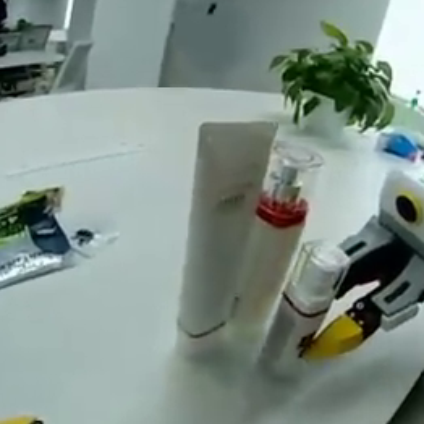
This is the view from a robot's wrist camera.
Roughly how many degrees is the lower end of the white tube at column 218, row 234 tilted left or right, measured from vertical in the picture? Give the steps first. Ends: lower column 199, row 353; upper column 240, row 116
Result: 10 degrees left
